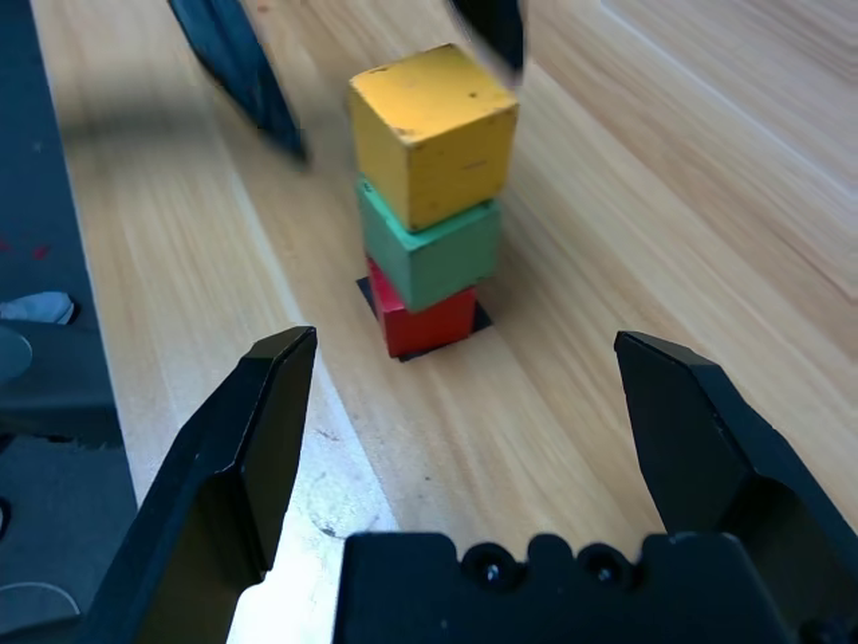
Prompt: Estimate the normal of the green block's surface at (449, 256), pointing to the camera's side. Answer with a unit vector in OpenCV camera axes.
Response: (0.49, 0.70, -0.51)

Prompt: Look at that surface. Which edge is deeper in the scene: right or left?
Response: Right

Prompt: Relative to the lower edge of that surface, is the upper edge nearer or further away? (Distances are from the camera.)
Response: Nearer

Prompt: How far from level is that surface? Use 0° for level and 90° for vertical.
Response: 87°

